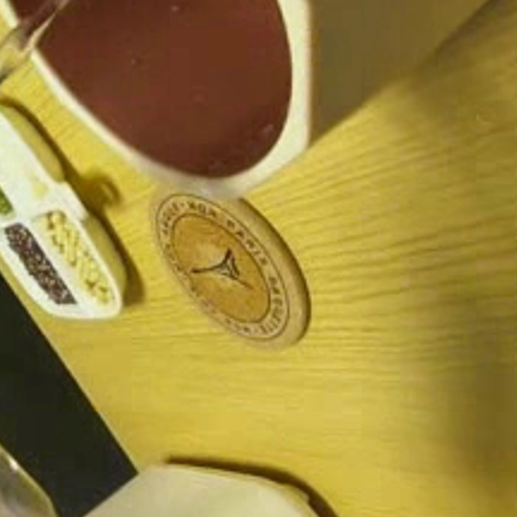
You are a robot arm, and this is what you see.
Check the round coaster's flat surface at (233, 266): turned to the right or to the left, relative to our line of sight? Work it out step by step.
Normal (right, down, forward): [-0.66, 0.55, -0.51]
Result: To the left.
